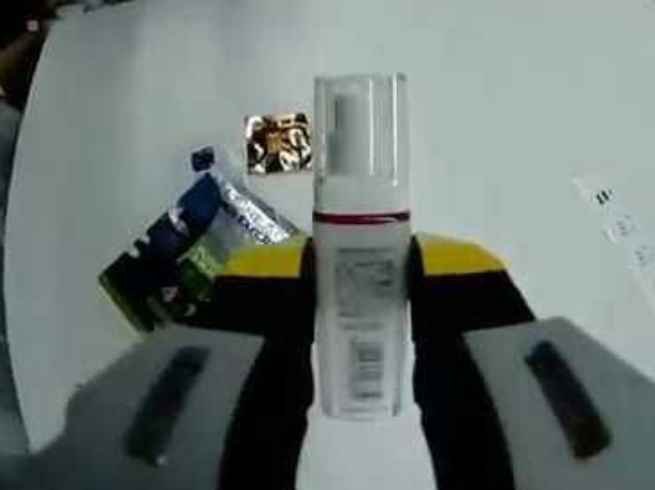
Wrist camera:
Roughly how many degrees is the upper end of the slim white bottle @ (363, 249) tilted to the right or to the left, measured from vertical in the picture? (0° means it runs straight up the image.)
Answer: 0 degrees
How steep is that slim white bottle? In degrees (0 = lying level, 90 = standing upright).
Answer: 39 degrees
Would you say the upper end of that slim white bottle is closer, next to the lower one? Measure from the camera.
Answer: yes
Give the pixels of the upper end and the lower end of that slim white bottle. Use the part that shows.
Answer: (362, 74) and (364, 419)
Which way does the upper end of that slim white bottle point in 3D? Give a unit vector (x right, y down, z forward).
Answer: [-0.02, -0.94, -0.35]
